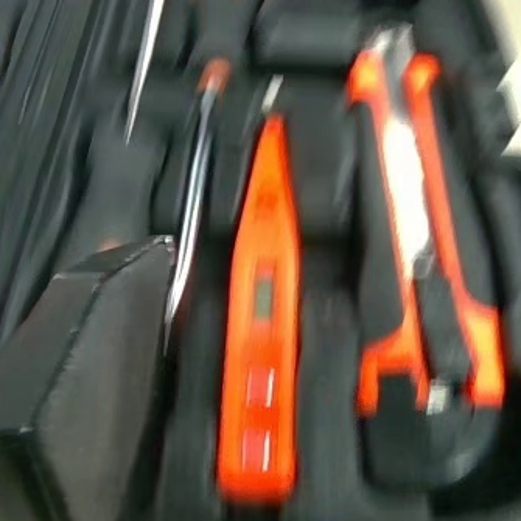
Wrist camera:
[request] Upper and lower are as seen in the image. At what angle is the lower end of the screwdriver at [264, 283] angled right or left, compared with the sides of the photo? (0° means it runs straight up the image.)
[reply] left by 3°
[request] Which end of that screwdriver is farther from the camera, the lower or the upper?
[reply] upper
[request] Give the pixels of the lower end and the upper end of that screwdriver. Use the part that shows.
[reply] [253, 503] and [275, 76]
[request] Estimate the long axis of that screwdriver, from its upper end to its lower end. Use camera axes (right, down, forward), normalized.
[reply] x=-0.05, y=0.84, z=-0.54
